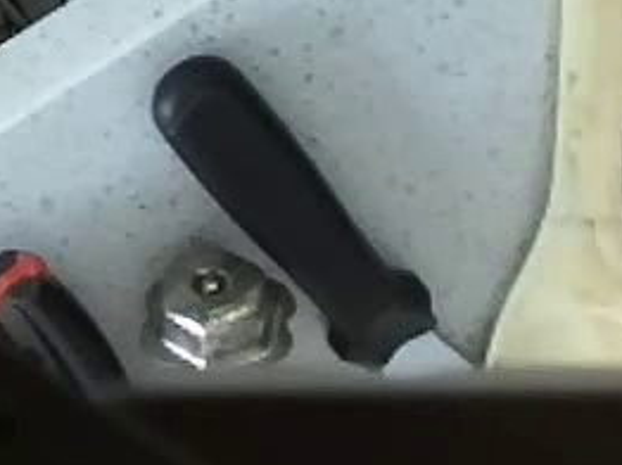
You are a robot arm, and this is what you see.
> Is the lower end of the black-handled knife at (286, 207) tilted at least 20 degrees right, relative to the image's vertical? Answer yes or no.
Yes.
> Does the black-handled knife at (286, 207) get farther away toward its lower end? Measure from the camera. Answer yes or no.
Yes.
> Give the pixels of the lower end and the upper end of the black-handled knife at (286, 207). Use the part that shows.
(407, 354) and (173, 68)
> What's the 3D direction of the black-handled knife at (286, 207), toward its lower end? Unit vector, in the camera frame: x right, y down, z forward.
[0.47, 0.58, 0.67]
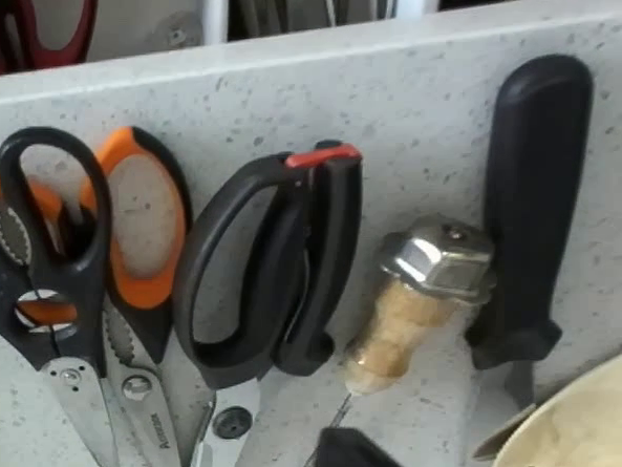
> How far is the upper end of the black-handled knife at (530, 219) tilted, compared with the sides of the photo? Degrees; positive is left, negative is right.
-5
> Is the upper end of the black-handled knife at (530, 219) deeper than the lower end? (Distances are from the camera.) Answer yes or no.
No.
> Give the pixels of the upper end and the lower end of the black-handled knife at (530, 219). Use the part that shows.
(545, 55) and (515, 371)
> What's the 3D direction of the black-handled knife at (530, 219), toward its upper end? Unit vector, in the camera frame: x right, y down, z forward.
[-0.09, -0.87, -0.48]
